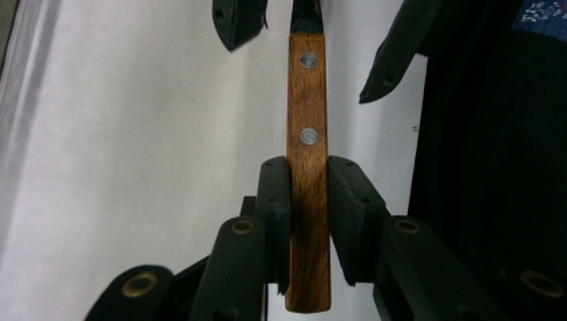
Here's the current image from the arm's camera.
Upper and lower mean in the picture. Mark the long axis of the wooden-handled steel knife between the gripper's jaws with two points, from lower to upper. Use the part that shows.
<310, 312> and <306, 0>
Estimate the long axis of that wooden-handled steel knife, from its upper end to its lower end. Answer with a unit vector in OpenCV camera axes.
(0.01, 1.00, -0.05)
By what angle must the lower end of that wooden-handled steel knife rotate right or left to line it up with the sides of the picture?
Turn it left by 1°.
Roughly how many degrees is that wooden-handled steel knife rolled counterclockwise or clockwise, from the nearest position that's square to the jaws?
Counterclockwise by 1°.
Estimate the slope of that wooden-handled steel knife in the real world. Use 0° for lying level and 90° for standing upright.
3°.
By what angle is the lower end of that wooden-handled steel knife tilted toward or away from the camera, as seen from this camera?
Toward by 4°.
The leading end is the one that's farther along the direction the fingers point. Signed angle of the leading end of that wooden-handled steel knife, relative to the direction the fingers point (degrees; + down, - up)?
-70
